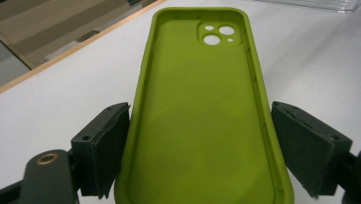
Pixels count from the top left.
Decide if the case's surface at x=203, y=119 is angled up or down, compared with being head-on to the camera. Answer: up
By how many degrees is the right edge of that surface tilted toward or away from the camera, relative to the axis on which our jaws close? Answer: 1 deg toward
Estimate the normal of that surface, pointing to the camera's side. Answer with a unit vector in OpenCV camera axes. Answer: x=-0.02, y=-0.54, z=-0.84
